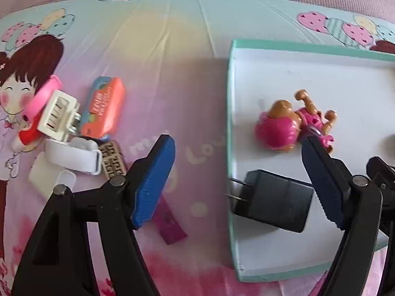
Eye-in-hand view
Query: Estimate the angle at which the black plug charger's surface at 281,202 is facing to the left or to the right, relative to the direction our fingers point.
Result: 13 degrees right
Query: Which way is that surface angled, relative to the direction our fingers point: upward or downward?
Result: up
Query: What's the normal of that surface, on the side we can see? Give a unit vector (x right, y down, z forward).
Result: x=0.01, y=-0.17, z=-0.98
